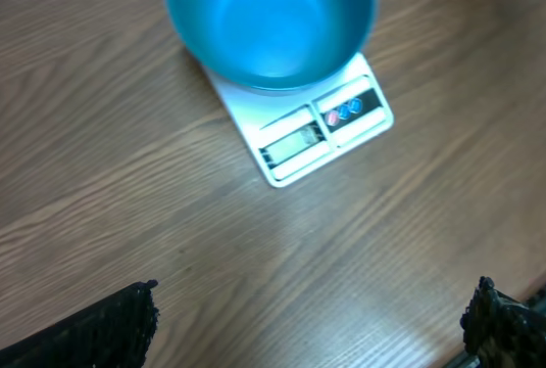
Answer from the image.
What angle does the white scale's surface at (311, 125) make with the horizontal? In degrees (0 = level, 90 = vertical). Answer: 6°
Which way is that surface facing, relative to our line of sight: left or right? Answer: right
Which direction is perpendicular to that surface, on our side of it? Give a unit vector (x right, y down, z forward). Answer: x=0.08, y=0.02, z=-1.00
